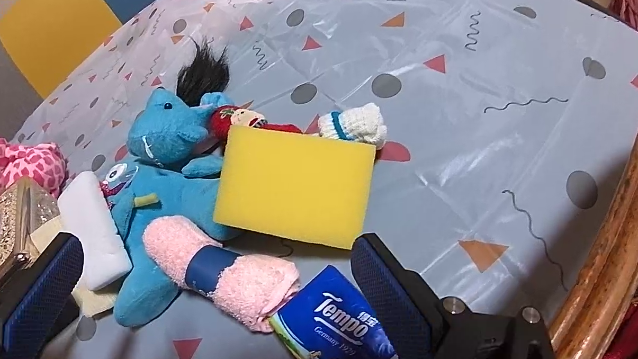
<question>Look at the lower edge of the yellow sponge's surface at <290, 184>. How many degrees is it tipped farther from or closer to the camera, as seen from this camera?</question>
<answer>0°</answer>
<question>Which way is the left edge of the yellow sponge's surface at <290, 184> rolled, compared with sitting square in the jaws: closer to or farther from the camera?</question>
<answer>farther</answer>
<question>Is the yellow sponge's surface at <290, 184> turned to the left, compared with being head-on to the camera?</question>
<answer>yes</answer>
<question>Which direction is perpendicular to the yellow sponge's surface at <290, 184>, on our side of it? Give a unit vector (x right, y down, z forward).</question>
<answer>x=-0.11, y=-0.01, z=-0.99</answer>
